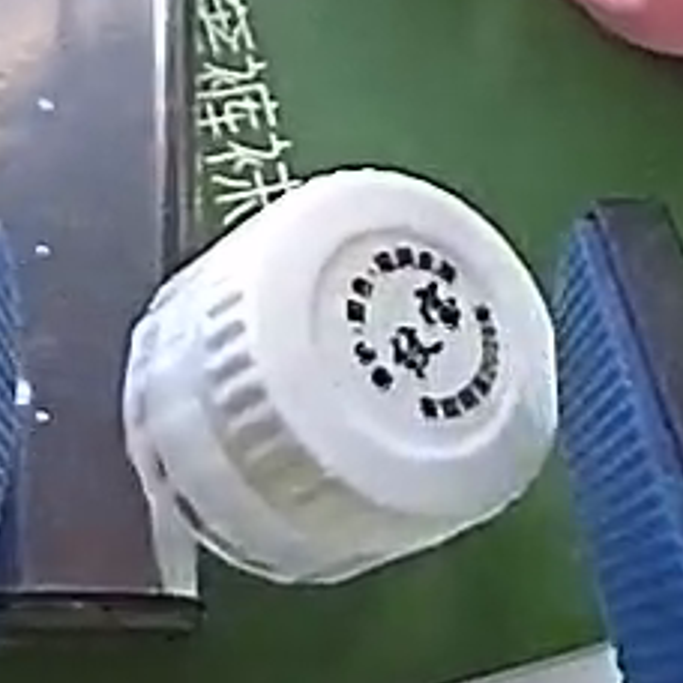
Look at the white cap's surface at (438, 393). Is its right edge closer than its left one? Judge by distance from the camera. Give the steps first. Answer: Normal (right, down, forward): x=0.51, y=-0.33, z=-0.79
Result: no
